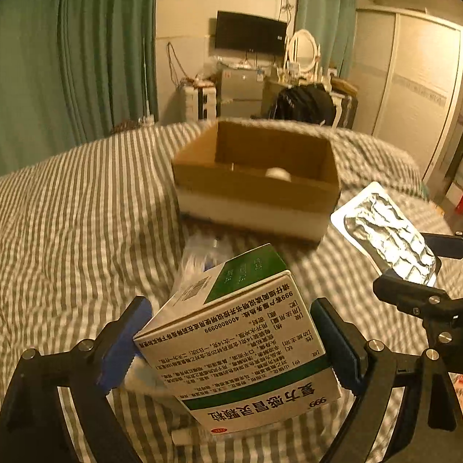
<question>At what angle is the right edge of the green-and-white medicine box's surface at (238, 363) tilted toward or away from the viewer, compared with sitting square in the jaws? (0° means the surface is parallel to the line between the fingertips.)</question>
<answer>6° toward the viewer</answer>
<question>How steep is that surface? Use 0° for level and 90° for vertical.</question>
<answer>44°</answer>
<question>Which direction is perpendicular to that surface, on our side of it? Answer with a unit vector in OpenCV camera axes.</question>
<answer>(-0.08, 0.05, -1.00)</answer>
